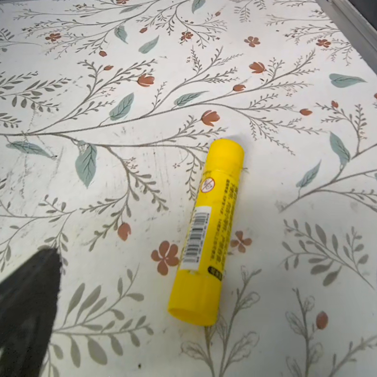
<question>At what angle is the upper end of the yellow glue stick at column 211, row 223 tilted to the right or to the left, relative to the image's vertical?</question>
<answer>to the right by 12 degrees</answer>
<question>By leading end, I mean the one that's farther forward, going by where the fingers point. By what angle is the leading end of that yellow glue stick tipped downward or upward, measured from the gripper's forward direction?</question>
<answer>upward by 18 degrees</answer>
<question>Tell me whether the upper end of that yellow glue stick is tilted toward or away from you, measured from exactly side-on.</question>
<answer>away from me</answer>
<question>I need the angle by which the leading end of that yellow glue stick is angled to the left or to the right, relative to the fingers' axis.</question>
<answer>to the right by 13 degrees</answer>
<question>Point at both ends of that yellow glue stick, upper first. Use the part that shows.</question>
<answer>column 229, row 139 and column 189, row 323</answer>
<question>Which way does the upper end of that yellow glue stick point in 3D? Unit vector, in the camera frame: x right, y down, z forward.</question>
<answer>[0.26, -0.86, 0.45]</answer>
